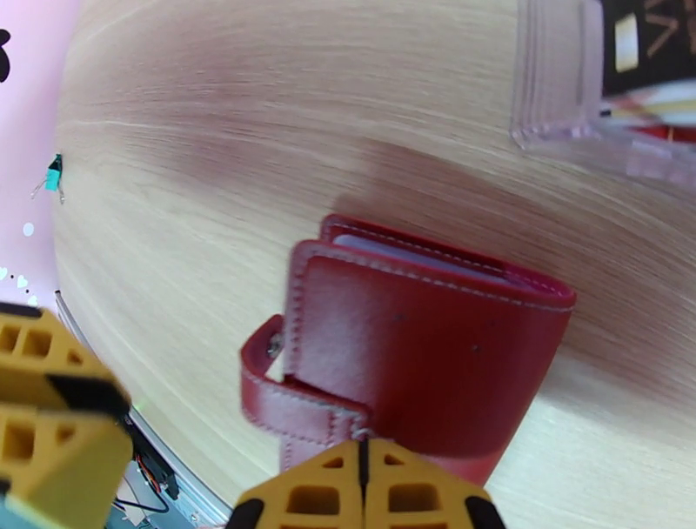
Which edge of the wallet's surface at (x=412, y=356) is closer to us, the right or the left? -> right
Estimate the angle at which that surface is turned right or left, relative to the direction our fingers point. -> left by 15°
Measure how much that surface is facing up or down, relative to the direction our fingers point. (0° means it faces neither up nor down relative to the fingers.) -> up by 11°
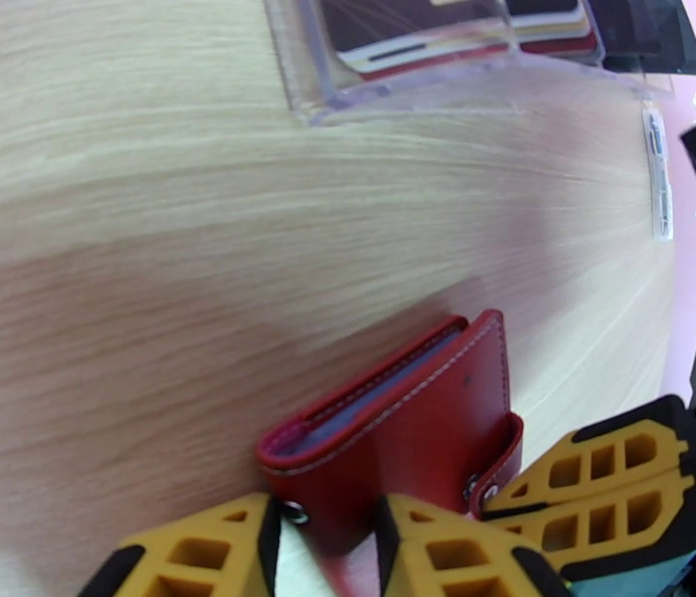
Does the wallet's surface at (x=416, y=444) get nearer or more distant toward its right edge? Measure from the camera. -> more distant
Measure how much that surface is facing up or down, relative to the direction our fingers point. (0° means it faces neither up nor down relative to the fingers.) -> up by 20°
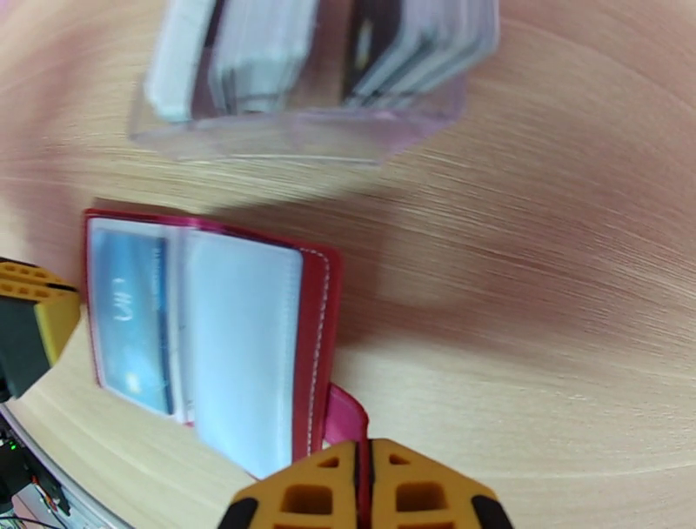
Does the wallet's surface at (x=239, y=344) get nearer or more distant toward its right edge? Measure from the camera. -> nearer
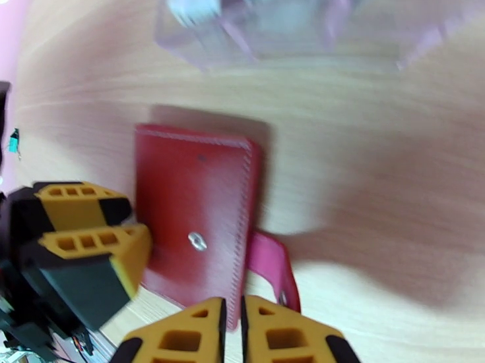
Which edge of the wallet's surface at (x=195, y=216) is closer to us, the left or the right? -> right
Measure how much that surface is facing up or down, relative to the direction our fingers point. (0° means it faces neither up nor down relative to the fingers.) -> up by 19°
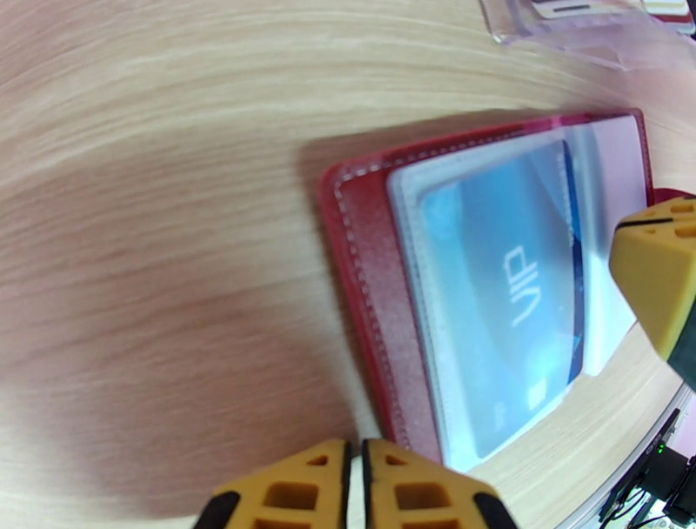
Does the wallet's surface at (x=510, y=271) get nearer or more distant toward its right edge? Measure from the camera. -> more distant
